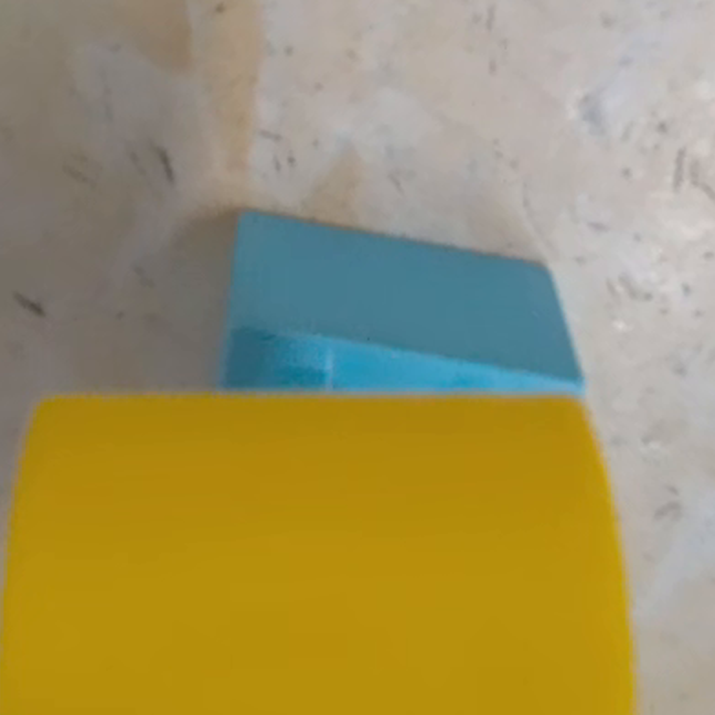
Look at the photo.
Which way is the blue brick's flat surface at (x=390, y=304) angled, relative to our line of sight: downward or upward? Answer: up
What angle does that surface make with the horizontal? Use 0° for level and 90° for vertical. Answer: 86°
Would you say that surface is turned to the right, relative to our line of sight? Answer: yes
